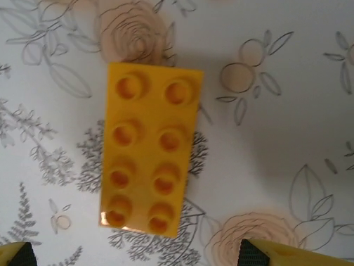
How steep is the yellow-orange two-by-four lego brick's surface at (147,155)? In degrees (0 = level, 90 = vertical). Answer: 1°
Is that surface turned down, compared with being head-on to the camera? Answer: yes
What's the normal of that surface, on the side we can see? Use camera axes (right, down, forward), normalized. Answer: x=0.02, y=0.22, z=-0.97
